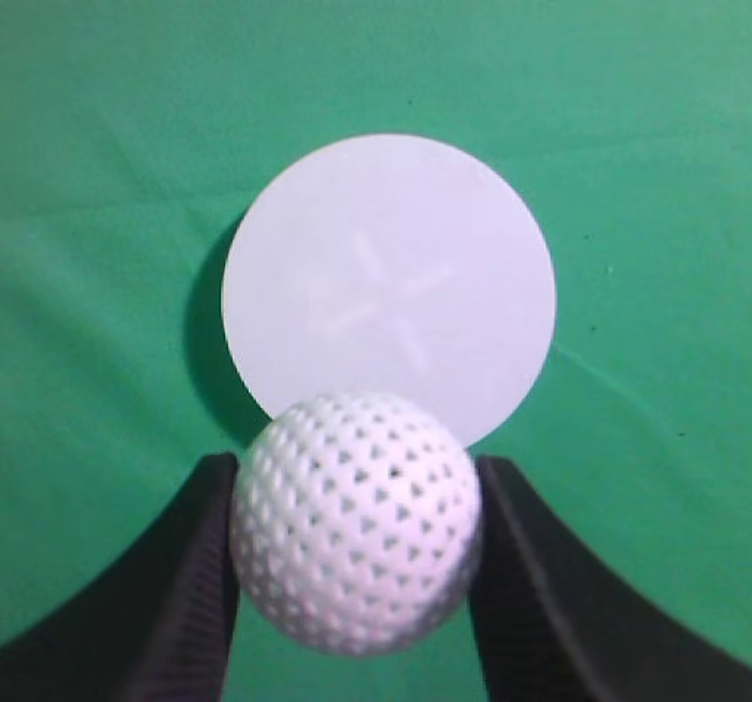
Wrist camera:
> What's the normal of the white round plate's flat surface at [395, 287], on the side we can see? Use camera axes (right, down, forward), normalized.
(-0.02, 0.01, -1.00)
